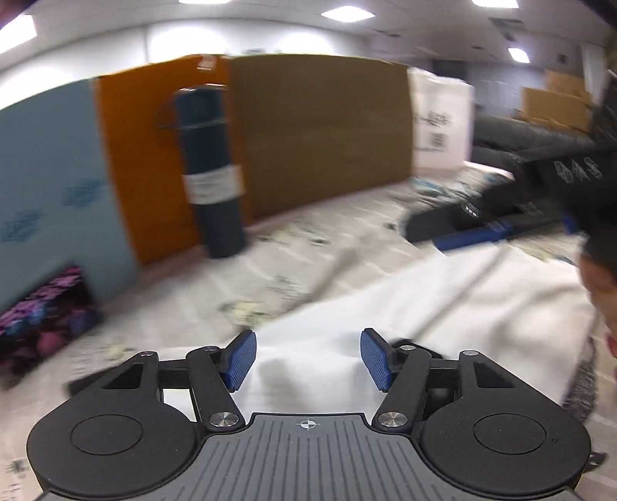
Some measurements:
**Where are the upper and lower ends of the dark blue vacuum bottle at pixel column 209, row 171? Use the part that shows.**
column 196, row 86 and column 228, row 256

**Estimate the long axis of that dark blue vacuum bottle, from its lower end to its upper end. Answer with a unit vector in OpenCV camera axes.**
(-0.09, -0.88, -0.46)

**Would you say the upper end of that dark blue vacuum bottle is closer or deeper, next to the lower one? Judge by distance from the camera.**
Closer.

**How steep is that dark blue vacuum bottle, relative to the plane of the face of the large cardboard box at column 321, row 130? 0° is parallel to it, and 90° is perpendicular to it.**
0°.

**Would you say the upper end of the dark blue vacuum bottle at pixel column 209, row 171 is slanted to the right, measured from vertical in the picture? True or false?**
False.

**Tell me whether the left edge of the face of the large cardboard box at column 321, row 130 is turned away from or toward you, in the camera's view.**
Toward.

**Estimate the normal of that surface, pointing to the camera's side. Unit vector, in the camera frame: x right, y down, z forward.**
(0.50, 0.36, -0.79)

